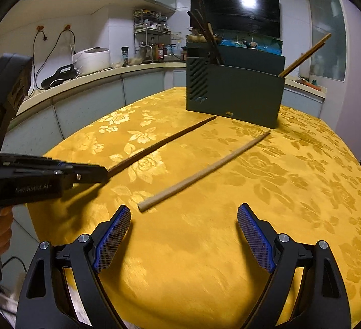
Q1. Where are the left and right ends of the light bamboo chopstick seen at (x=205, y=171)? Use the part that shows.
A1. (x=139, y=209) and (x=270, y=131)

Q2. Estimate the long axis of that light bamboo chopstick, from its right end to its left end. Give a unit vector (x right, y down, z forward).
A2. x=-0.79, y=0.39, z=-0.49

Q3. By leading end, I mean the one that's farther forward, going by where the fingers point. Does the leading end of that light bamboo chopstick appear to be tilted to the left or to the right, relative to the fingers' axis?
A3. right

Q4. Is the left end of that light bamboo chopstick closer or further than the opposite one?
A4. closer

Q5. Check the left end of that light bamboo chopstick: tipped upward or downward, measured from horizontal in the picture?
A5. down

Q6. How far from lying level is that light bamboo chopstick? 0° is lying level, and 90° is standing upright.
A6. 0°

